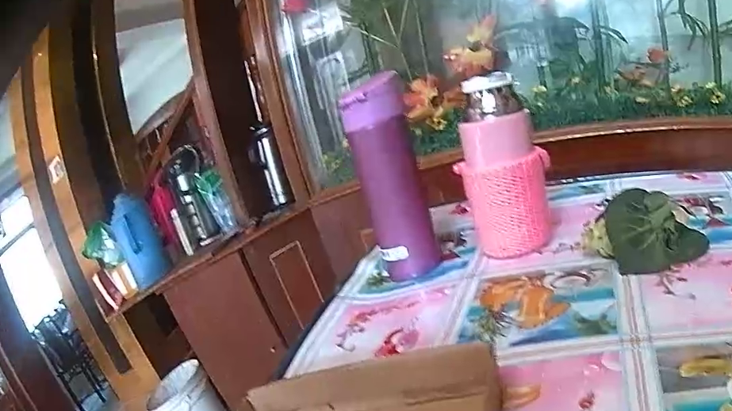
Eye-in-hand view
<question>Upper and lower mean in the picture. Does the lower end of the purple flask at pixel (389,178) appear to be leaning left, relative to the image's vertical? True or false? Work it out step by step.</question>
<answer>Ends: lower (419,278); upper (364,78)
Result: False</answer>
